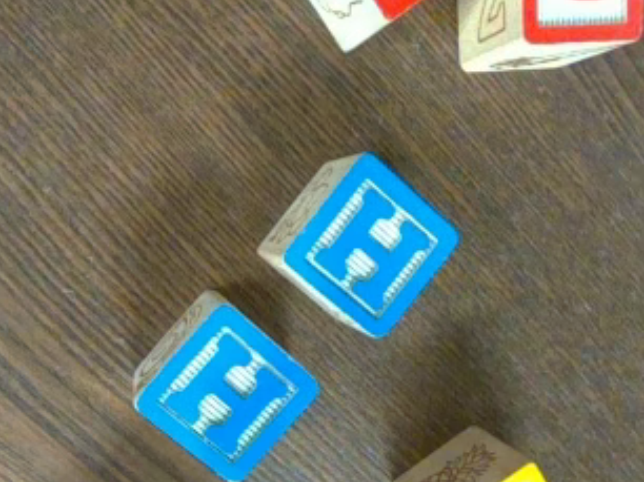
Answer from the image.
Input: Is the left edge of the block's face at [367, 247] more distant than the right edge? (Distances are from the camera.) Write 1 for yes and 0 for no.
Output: 0
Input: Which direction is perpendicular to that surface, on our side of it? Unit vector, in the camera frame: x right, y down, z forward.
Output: x=0.25, y=0.04, z=-0.97
